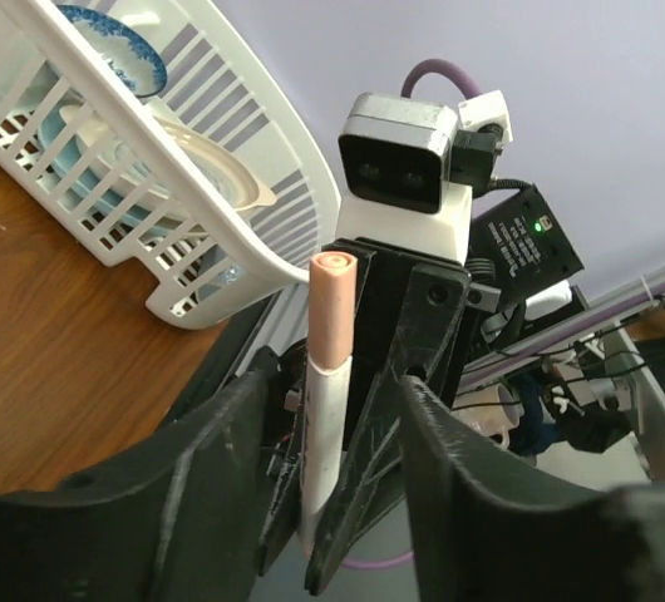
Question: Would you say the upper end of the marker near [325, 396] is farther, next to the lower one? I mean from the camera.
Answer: No.

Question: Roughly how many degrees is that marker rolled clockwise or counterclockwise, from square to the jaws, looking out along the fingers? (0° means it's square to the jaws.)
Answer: 5° clockwise.

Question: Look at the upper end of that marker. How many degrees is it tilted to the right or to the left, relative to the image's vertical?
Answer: 4° to the right.

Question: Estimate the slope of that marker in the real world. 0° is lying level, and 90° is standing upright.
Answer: 42°.

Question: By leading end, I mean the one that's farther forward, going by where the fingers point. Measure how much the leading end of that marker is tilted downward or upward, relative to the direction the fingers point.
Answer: 73° upward.

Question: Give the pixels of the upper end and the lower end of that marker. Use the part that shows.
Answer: [336, 252] and [313, 556]

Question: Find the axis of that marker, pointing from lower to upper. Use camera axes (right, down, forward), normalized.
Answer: [0.07, -0.85, -0.52]

